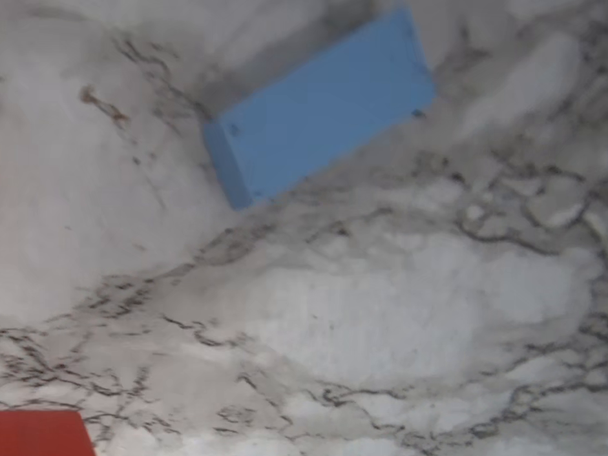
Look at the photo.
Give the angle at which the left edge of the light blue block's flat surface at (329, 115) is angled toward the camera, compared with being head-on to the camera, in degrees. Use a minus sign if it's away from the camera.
32
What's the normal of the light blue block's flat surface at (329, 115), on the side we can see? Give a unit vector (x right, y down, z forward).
(0.50, -0.04, -0.87)
